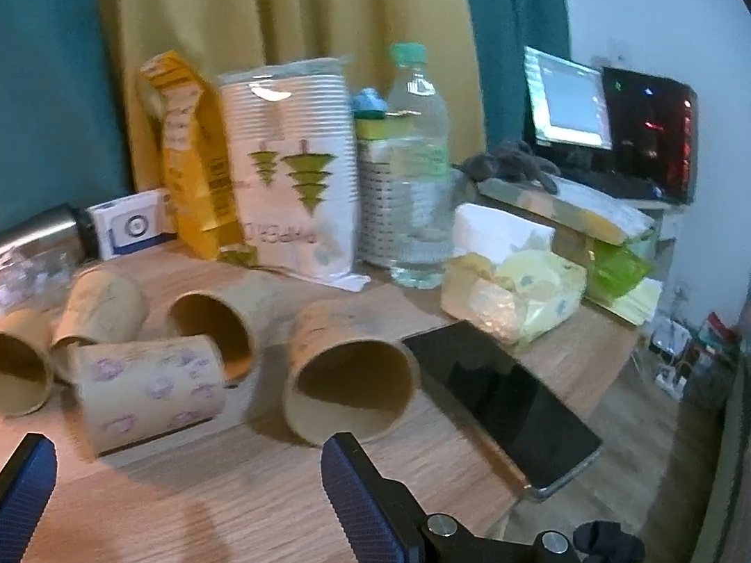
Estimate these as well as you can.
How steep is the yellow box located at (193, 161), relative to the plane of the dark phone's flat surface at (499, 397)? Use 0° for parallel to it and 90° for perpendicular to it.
74°.
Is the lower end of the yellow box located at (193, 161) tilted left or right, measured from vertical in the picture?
Right.
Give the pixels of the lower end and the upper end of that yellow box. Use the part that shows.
(218, 272) and (167, 52)
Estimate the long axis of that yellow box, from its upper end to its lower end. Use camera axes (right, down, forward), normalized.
x=0.12, y=0.97, z=0.20
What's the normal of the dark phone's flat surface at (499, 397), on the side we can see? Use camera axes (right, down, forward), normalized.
x=0.01, y=-0.90, z=-0.44
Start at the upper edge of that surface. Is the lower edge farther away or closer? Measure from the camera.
Closer.
